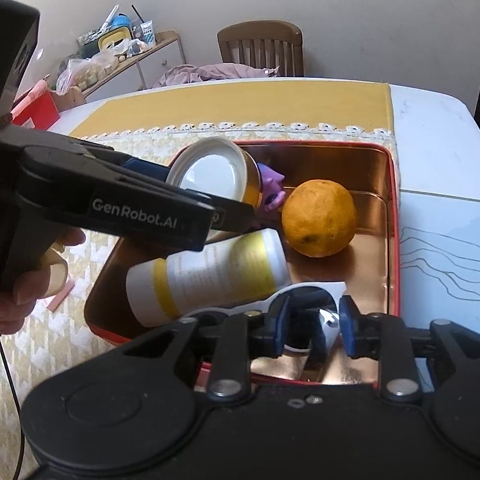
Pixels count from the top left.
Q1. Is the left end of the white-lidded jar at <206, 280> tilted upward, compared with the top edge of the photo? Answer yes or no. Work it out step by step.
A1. Ends: left <128, 301>; right <285, 258>
Result: No

